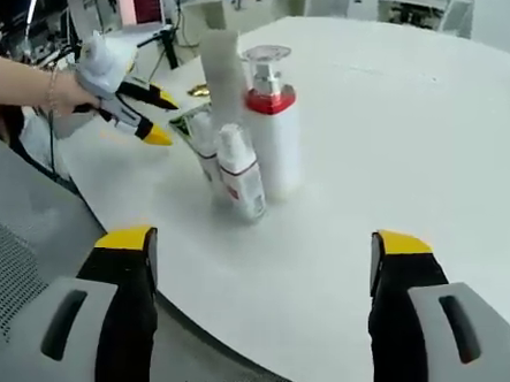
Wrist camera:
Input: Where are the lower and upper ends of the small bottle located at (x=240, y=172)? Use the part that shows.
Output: (x=253, y=221) and (x=228, y=123)
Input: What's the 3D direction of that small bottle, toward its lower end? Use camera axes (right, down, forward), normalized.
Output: [0.16, 0.72, 0.67]
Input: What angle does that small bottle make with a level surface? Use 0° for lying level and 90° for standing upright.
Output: 82°
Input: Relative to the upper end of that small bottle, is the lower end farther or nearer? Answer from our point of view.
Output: farther
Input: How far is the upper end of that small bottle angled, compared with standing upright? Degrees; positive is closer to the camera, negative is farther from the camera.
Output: -8
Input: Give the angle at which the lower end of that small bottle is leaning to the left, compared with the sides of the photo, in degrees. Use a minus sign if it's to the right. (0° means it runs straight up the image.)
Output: -15
